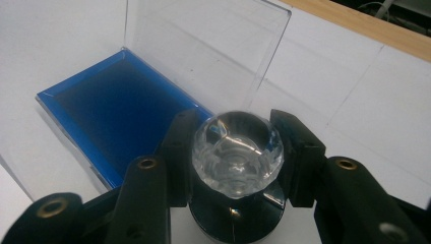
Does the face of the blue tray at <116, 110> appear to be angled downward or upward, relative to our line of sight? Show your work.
Normal (right, down, forward): [0.03, -0.57, -0.82]
Result: Up.
